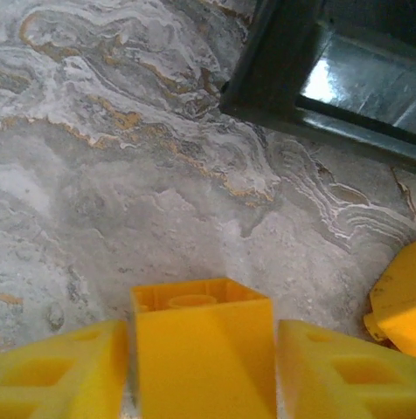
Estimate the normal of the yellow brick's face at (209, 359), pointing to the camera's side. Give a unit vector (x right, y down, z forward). x=0.22, y=-0.07, z=-0.97
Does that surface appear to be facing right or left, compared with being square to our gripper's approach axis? right
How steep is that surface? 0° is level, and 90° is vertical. 4 degrees
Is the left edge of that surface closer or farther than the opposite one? closer
